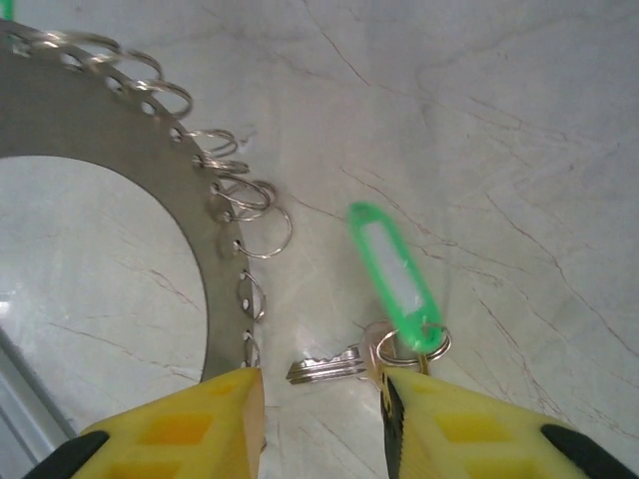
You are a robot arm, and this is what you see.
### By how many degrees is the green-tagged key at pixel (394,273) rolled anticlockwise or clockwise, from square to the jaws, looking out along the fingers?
anticlockwise by 25°

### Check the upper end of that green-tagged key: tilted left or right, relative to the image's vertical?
left

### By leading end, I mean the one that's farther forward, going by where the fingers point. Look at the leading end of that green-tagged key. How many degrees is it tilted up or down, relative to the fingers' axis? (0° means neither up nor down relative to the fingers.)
up by 50°

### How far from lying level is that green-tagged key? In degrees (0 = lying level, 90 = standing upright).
1°

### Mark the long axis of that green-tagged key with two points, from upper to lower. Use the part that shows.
(362,199) and (427,352)

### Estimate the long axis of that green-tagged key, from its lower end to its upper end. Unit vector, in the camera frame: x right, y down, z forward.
[-0.35, -0.91, 0.23]

